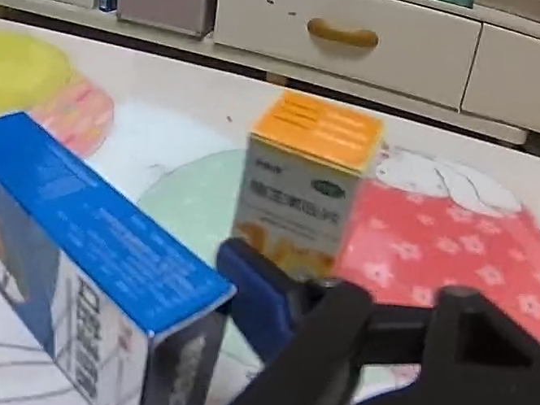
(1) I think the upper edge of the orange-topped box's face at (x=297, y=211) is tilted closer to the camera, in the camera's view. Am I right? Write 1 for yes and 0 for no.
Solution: 1
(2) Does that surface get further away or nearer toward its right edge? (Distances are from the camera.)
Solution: Nearer
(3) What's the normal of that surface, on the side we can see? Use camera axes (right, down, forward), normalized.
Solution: x=-0.39, y=0.48, z=-0.79
